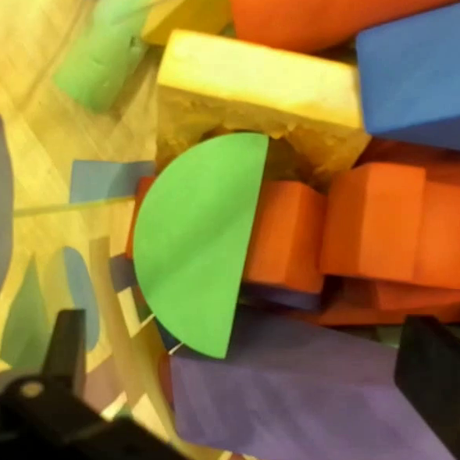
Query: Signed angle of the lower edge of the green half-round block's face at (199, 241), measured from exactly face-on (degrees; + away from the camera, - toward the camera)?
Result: -2
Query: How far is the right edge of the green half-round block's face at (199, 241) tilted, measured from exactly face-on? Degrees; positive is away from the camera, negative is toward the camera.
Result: 7
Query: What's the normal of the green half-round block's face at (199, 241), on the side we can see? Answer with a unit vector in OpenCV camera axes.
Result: [0.17, -0.06, -0.98]
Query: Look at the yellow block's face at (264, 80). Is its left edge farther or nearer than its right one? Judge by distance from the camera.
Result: nearer
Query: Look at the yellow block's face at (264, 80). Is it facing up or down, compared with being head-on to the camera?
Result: up
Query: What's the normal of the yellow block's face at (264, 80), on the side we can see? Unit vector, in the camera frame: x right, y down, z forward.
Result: [0.08, -0.21, -0.97]
